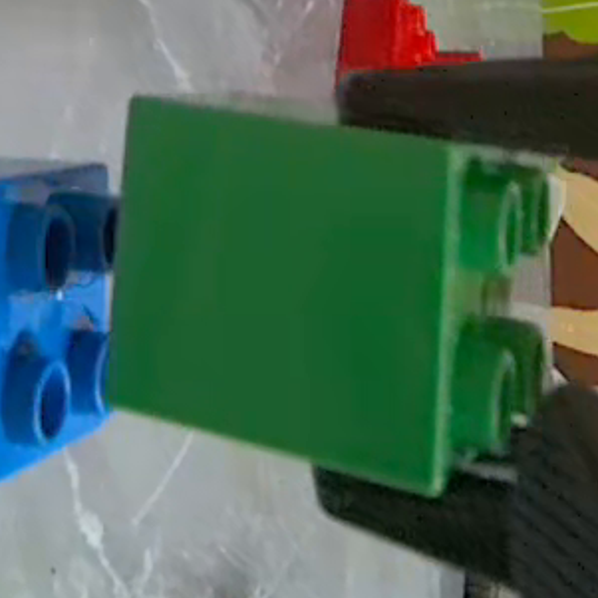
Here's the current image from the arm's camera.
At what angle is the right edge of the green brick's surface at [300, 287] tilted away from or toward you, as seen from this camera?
22° toward.

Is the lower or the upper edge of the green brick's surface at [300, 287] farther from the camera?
Lower.

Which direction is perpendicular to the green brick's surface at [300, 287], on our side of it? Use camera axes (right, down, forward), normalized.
x=-0.37, y=0.15, z=-0.92

